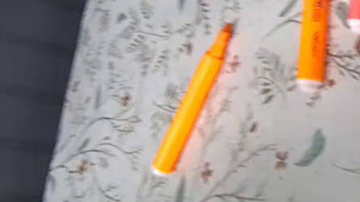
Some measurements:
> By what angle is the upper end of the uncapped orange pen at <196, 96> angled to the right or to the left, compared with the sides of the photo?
To the right by 25 degrees
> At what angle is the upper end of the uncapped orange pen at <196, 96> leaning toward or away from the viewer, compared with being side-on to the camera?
Toward the viewer by 17 degrees
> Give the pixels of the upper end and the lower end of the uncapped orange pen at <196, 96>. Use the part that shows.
<230, 24> and <160, 173>
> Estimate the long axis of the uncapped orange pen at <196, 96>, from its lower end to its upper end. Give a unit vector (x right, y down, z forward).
x=0.40, y=-0.87, z=-0.30
